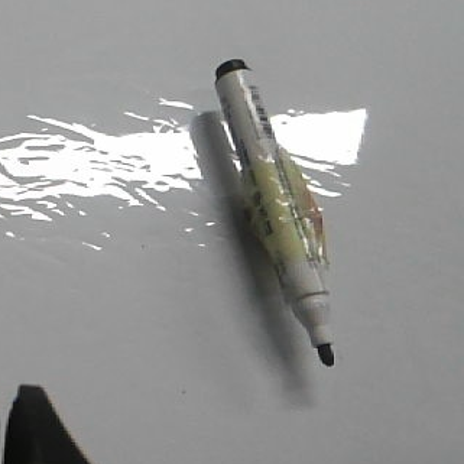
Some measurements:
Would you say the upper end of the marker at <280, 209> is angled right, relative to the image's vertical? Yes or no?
No

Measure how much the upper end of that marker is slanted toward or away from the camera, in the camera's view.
Away from the camera by 17°

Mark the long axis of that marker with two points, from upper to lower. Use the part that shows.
<231, 59> and <332, 364>

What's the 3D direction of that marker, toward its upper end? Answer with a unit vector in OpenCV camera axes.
(-0.27, -0.93, 0.27)

